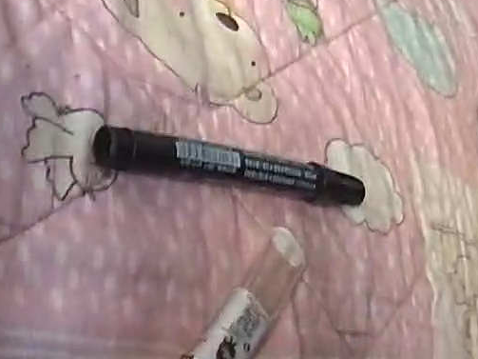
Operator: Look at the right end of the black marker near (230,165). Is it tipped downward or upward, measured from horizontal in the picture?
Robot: down
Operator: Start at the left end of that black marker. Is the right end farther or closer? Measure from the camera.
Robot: farther
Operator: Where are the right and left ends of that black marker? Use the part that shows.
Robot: (365,196) and (92,143)
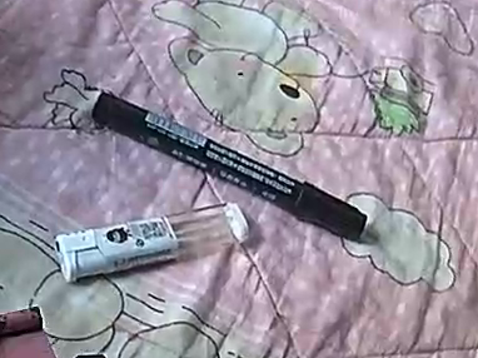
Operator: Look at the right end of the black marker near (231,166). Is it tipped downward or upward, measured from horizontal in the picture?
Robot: down
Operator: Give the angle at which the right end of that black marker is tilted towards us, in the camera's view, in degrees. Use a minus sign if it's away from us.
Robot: 0
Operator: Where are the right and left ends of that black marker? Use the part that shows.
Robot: (365,231) and (94,103)
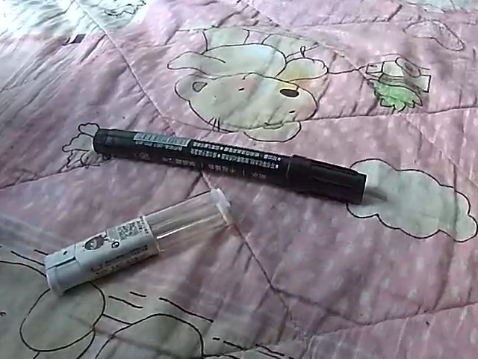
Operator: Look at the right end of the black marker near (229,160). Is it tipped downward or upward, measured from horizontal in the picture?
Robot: down
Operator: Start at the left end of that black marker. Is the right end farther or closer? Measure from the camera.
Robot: closer
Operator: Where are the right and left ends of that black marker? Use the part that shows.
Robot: (364,190) and (92,140)
